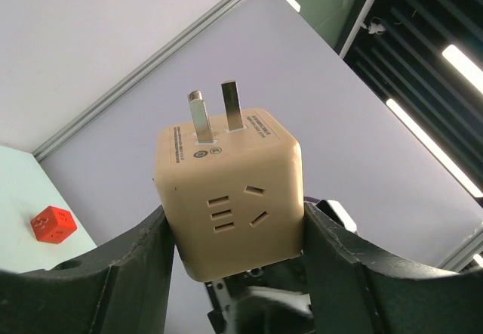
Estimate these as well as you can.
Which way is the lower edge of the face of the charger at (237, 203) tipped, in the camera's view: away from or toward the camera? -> Away from the camera.
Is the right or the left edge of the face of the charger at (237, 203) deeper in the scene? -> The right edge.
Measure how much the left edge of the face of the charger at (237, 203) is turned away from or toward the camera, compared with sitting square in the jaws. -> Toward the camera by 12 deg.
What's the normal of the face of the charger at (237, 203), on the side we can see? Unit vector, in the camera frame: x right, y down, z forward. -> [0.21, 0.42, -0.88]
